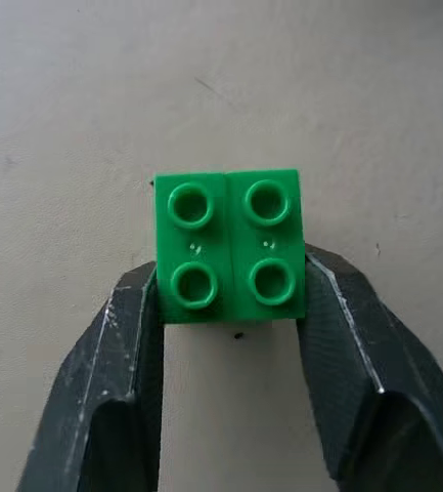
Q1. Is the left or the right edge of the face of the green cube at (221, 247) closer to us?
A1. The right edge.

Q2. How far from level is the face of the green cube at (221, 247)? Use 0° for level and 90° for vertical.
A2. 16 deg.

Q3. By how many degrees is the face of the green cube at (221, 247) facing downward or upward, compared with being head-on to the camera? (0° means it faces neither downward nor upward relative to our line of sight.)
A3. Upward by 9 deg.

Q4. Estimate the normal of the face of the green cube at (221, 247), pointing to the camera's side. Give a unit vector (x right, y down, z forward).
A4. [-0.14, -0.17, -0.98]

